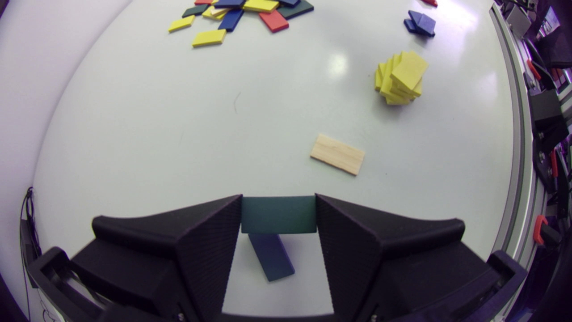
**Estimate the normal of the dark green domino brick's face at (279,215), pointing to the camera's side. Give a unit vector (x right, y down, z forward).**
(0.01, -0.15, -0.99)

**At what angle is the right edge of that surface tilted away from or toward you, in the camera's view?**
toward by 1 deg

